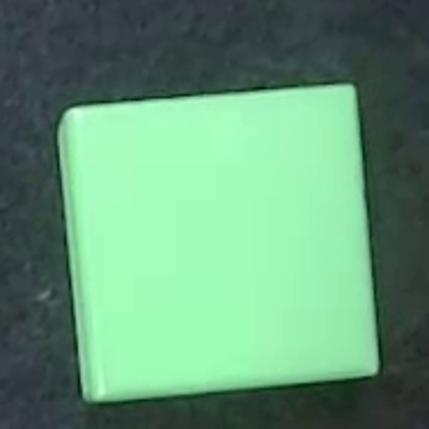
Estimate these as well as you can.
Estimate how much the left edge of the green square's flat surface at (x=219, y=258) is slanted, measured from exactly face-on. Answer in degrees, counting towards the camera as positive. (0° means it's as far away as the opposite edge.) 15
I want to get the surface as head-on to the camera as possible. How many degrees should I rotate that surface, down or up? Turn it 9 deg down.
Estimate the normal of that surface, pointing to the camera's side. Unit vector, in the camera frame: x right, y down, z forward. x=0.24, y=-0.19, z=-0.95
